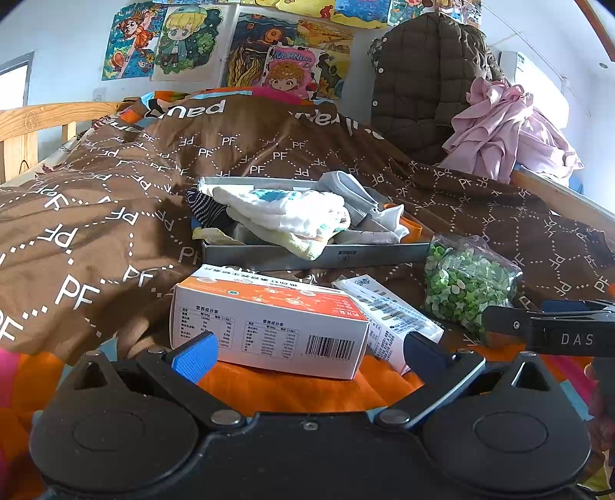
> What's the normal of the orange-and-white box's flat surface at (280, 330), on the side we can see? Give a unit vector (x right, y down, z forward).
[0.16, 0.02, -0.99]
